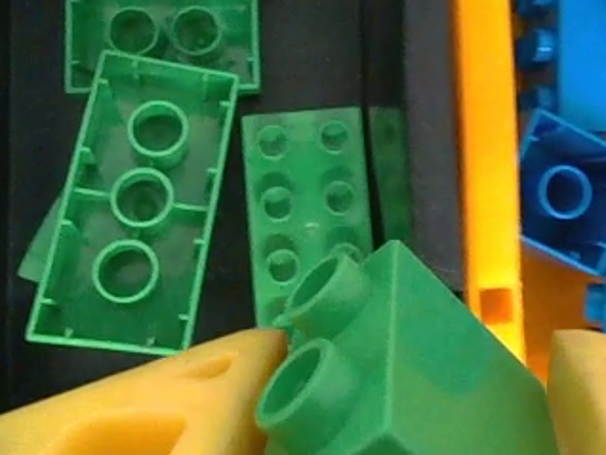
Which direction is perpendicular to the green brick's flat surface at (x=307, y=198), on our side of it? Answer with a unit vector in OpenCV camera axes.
(-0.05, 0.03, -1.00)
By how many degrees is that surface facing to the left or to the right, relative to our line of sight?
Left by 3 degrees
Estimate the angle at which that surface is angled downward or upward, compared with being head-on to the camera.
0 degrees
